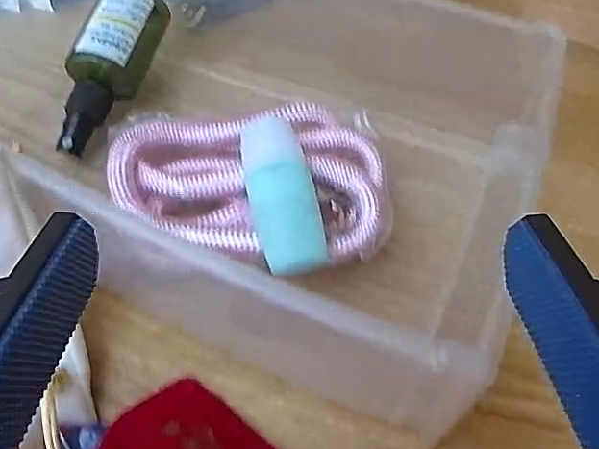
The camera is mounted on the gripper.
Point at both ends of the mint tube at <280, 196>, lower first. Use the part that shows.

<299, 274> and <262, 117>

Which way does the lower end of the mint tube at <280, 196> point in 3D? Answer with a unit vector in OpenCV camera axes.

(0.20, 0.81, -0.54)

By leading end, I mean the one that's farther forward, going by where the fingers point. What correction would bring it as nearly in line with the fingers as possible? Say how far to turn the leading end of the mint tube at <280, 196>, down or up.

turn it 26 degrees down

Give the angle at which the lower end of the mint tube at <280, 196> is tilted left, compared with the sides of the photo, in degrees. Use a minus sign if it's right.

-13

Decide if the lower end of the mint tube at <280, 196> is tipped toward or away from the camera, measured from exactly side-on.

toward the camera

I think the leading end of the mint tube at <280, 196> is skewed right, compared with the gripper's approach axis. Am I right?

no

